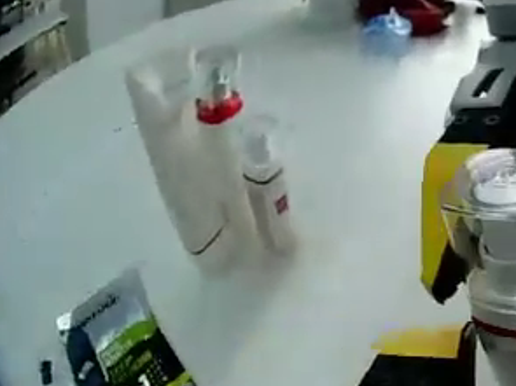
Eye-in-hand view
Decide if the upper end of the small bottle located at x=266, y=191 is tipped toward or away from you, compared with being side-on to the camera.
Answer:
Toward.
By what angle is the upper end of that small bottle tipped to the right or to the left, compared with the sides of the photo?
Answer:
Left by 12 deg.
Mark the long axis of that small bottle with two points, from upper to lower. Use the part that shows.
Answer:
x=255, y=128 and x=282, y=254
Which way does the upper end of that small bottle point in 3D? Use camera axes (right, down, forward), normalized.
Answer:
x=-0.19, y=-0.81, z=-0.55
